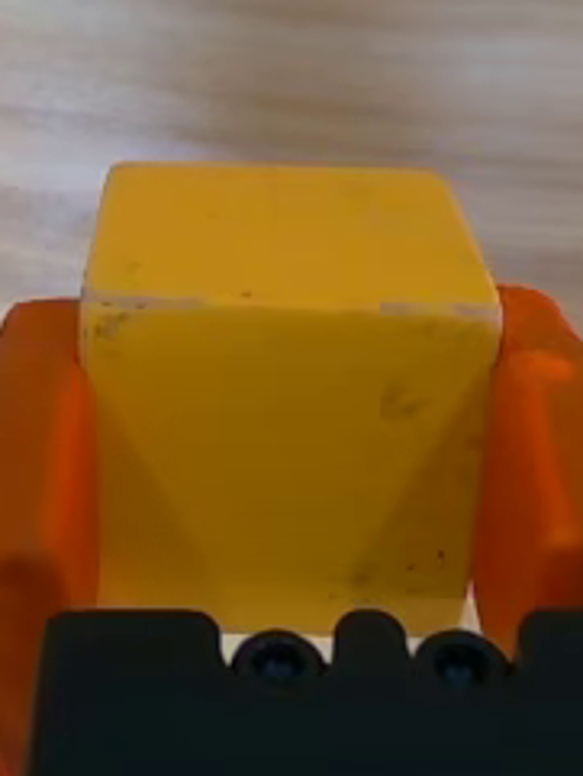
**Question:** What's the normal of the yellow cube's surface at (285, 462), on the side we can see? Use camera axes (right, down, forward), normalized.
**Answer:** x=0.03, y=0.53, z=-0.85

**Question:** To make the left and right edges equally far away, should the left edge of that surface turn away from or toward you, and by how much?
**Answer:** turn it away from me by 2 degrees

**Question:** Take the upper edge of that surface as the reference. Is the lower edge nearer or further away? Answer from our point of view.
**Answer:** further away

